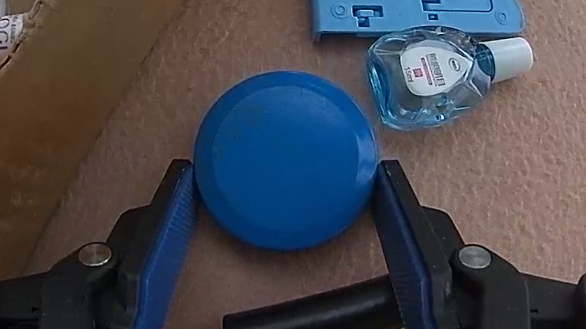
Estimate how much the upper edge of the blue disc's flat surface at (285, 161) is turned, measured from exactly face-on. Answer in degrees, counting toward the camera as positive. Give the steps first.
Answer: Normal (right, down, forward): [0.00, -0.02, -1.00]
Result: -2
